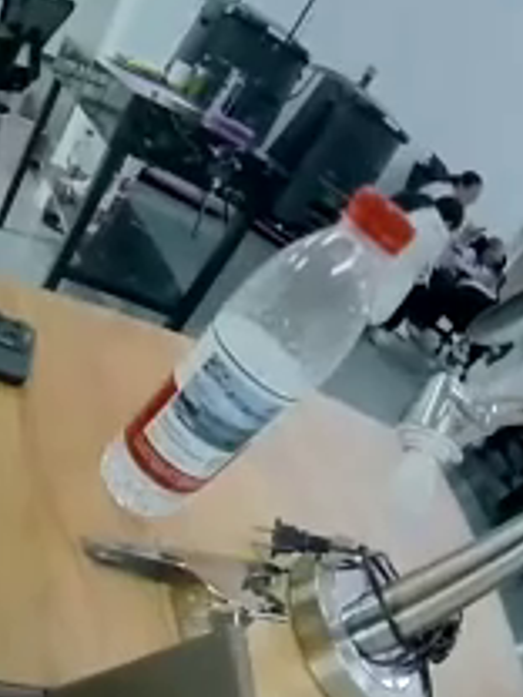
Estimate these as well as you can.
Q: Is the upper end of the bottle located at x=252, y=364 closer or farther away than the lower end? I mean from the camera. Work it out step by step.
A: Ends: upper x=389, y=200; lower x=119, y=505
Axis, lower to upper (right, down, forward): x=0.65, y=-0.74, z=-0.18
Result: Closer
